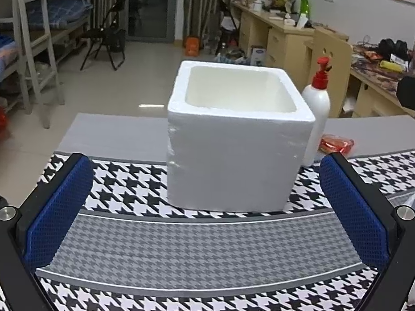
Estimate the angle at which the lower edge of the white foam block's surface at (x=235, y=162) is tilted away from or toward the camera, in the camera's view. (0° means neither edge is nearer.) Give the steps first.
Normal (right, down, forward): (-0.02, 0.61, -0.79)
Result: away by 39°

